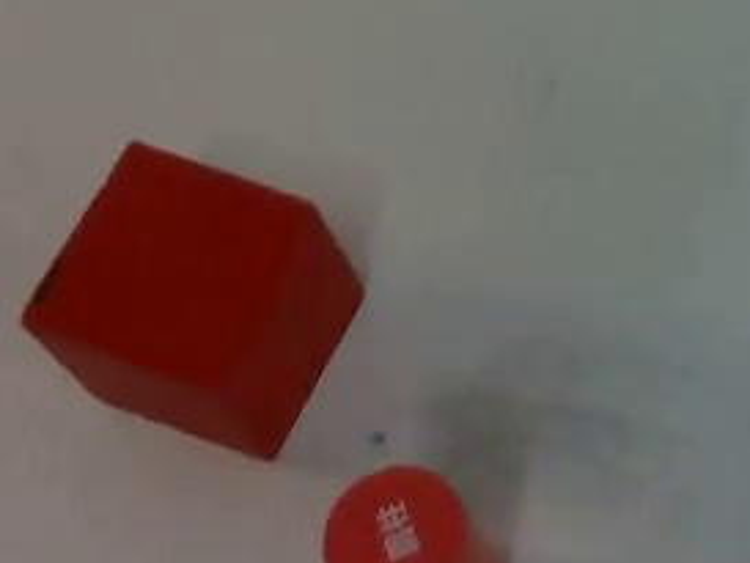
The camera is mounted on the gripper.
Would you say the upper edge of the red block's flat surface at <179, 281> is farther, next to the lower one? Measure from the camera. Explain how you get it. Normal (right, down, forward): (-0.17, -0.42, -0.89)
Result: yes
